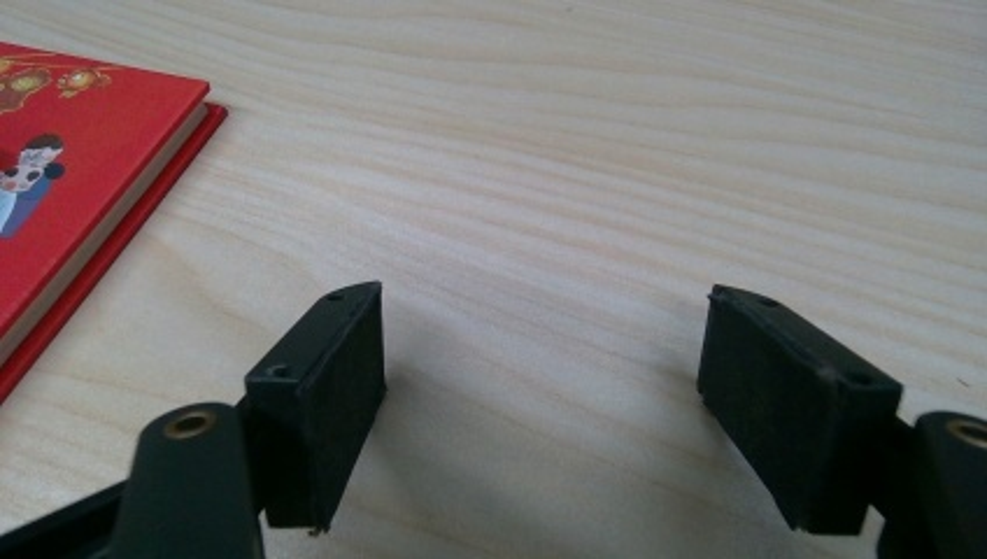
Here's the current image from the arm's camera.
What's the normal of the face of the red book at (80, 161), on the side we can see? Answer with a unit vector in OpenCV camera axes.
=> [0.00, -0.50, -0.86]
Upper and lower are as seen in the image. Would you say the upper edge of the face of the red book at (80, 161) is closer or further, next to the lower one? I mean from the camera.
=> further
